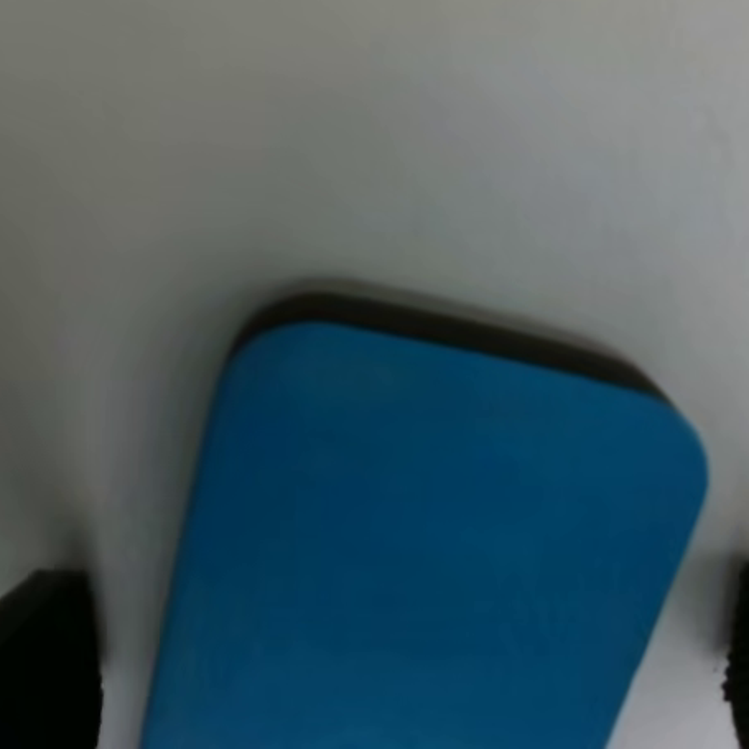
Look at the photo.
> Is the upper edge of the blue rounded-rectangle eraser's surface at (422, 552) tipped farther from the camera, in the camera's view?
no
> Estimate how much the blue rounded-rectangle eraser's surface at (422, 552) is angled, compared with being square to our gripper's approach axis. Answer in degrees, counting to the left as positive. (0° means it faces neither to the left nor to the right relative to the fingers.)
-1
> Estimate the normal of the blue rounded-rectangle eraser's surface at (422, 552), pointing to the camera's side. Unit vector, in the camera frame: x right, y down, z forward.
[0.02, 0.35, -0.94]
